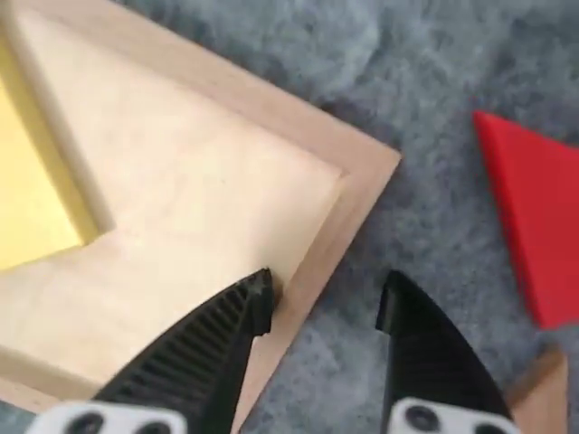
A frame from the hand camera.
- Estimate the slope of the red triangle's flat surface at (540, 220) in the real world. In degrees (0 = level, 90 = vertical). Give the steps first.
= Normal (right, down, forward): [0.03, 0.31, -0.95]
Up: [-0.02, 0.32, -0.95]
Result: 3 degrees
